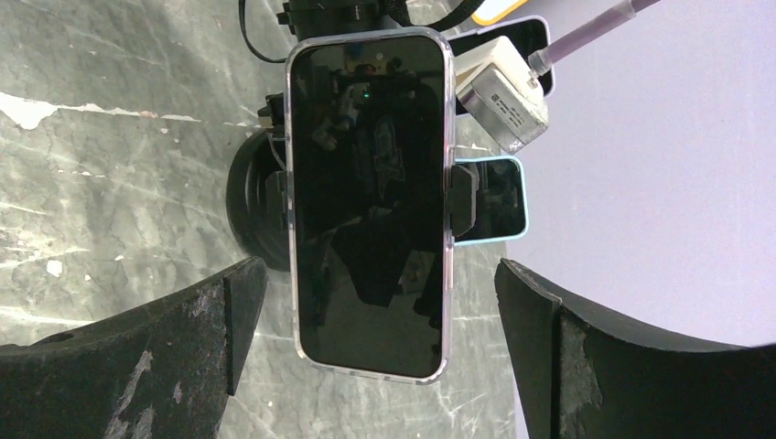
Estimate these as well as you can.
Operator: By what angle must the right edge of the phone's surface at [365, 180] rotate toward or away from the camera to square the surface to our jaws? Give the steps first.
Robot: Normal (right, down, forward): (-0.29, 0.16, -0.94)
Line between the fingertips: (1.00, 0.00, -0.02)
Result: Turn it away from the camera by 16 degrees
